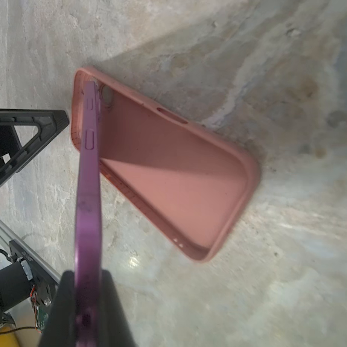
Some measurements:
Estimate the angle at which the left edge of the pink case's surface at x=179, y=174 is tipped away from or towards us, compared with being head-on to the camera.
36° away.

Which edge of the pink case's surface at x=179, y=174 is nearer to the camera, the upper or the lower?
Upper.

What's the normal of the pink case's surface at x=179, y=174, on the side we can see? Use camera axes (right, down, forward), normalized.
[-0.57, 0.29, -0.77]

